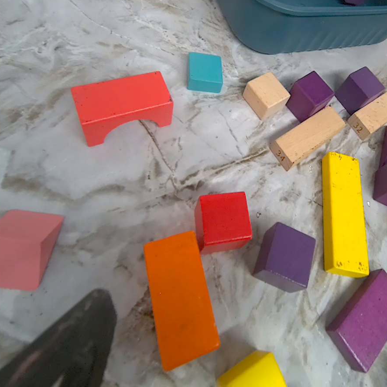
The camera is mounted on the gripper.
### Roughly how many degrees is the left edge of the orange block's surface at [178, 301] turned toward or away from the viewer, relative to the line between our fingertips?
toward the viewer by 15 deg

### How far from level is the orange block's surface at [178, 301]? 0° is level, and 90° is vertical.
4 deg

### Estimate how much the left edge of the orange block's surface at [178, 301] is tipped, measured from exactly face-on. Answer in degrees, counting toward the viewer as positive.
1

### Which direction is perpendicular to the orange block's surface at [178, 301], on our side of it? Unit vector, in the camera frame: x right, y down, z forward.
[0.06, -0.37, -0.93]

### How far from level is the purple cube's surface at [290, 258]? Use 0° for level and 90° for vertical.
3 deg

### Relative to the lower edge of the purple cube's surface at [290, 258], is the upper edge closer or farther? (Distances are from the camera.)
farther

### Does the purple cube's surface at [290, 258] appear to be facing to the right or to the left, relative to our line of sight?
to the right

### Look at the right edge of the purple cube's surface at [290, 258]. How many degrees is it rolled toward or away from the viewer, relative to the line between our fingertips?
away from the viewer by 20 deg

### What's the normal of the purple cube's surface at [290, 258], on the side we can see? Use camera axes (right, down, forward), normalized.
[0.14, -0.30, -0.94]

